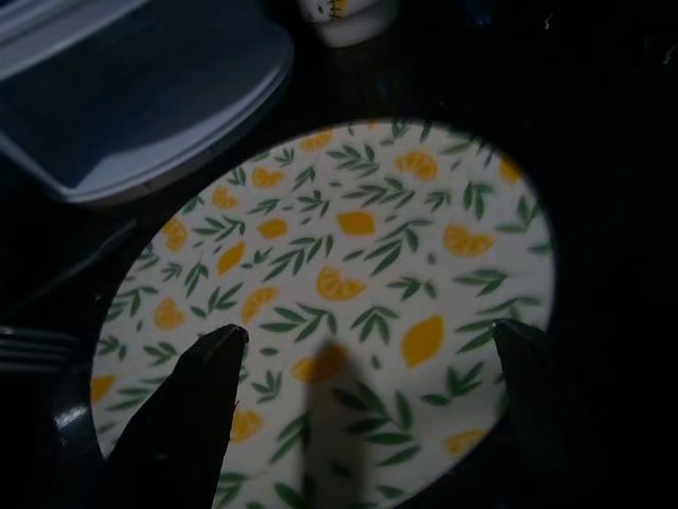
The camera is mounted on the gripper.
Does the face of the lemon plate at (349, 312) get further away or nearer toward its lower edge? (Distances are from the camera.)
Nearer
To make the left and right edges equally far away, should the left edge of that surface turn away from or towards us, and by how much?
Turn it 23 deg towards us
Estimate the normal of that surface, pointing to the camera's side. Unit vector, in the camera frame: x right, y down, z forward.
(-0.36, -0.62, -0.70)
